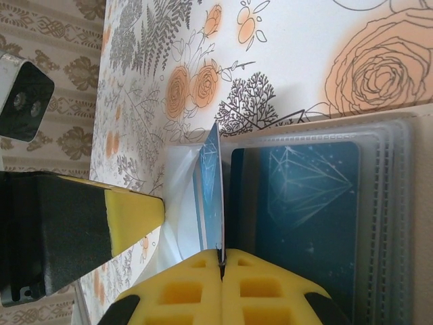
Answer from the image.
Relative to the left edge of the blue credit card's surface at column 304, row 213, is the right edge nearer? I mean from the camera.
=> yes
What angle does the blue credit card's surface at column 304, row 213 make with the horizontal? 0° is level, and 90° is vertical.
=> 1°
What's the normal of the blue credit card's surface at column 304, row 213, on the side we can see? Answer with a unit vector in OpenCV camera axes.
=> (-0.82, -0.05, -0.56)
